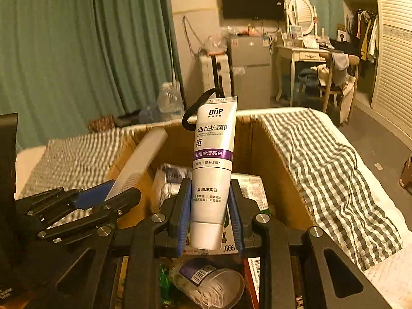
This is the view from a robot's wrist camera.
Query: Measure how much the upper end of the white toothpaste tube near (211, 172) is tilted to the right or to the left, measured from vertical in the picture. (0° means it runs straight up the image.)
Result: 5° right.
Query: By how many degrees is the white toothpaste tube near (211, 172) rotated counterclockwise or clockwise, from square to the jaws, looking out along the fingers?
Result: 6° CW.
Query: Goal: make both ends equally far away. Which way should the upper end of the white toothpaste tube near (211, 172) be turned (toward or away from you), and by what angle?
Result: Turn it 14° toward me.
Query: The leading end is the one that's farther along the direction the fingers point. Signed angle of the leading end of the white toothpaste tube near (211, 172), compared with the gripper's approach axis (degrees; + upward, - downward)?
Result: 52
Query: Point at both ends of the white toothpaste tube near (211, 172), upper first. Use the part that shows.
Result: (217, 95) and (204, 250)
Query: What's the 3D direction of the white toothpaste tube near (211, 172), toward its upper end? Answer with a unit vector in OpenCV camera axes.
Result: [0.09, -0.95, 0.29]
